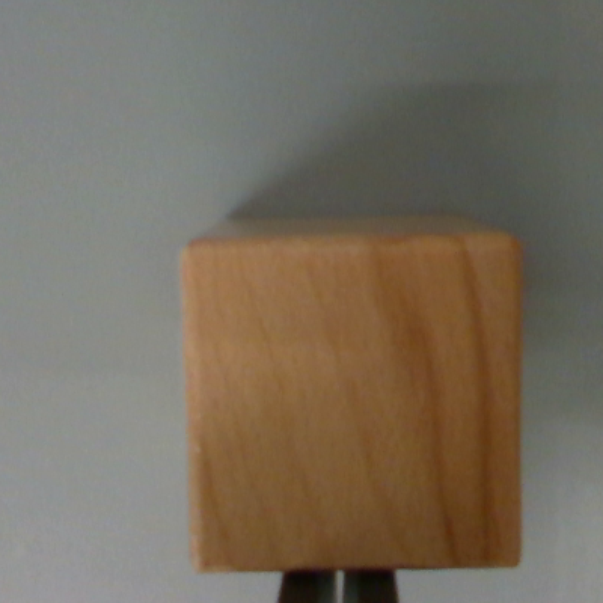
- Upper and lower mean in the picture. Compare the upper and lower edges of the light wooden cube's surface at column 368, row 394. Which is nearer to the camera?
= upper
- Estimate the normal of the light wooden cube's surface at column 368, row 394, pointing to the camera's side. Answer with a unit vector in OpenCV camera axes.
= (-0.04, 0.16, -0.99)
